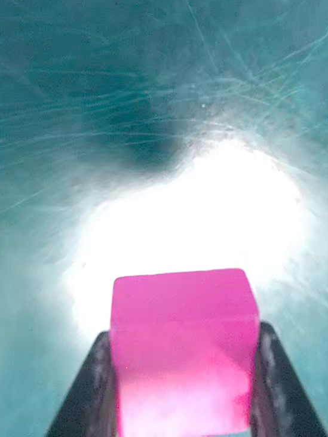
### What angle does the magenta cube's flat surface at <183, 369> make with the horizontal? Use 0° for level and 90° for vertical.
3 degrees.

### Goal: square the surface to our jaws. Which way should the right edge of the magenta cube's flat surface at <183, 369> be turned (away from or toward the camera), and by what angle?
Turn it toward the camera by 3 degrees.

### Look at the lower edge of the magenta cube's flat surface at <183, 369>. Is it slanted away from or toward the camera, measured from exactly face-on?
Away.

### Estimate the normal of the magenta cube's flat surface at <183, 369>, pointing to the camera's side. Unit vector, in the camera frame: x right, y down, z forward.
[0.03, 0.50, -0.87]

